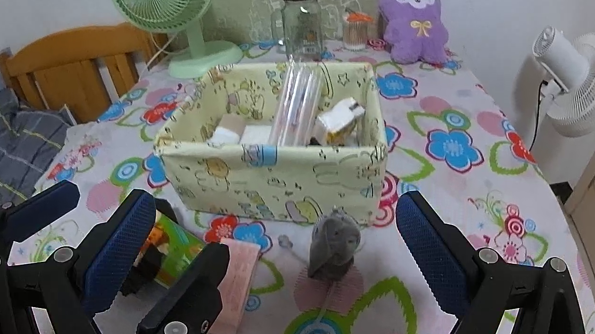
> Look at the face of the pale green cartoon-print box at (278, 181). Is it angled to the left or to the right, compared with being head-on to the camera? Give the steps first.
Normal (right, down, forward): [-0.10, 0.71, -0.69]
Result: to the left
